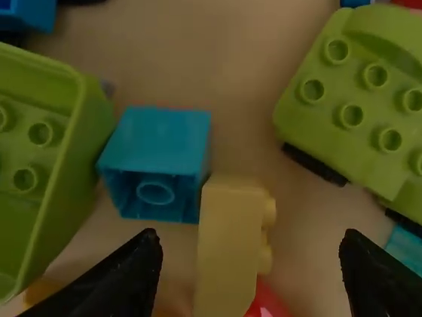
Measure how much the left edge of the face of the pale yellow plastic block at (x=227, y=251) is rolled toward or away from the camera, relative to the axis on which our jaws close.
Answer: 0°
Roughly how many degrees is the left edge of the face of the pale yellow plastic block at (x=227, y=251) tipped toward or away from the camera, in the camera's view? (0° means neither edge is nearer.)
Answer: 4° away
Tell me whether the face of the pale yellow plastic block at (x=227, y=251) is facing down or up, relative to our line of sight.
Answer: down
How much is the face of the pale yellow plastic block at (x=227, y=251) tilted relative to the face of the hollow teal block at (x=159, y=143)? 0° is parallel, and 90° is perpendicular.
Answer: 37°
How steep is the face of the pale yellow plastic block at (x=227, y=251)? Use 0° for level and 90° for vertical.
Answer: 2°
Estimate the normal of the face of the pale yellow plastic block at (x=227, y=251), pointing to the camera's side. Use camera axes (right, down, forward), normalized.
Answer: (-0.12, 0.10, -0.99)
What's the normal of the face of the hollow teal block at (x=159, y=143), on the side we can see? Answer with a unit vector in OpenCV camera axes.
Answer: (-0.11, -0.52, -0.85)
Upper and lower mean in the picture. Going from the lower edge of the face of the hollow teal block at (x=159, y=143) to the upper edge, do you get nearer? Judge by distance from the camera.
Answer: nope
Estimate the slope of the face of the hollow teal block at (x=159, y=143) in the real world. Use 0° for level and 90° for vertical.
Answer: 35°
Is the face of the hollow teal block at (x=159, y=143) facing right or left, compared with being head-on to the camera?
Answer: left
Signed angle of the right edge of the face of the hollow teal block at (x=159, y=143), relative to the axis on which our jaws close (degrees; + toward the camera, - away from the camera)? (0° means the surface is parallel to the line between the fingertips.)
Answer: 0
